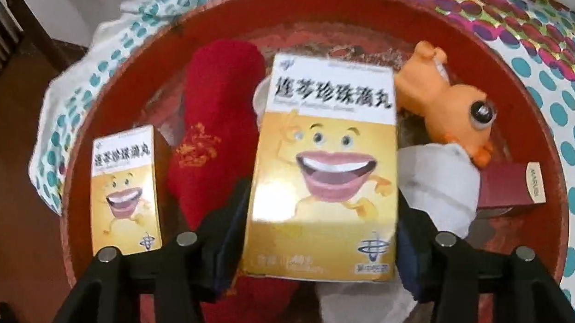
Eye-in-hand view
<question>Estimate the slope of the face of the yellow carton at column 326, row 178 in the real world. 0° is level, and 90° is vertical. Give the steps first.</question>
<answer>Normal (right, down, forward): [-0.04, -0.26, -0.97]
Up: [-0.08, -0.35, -0.93]
Result: 6°</answer>
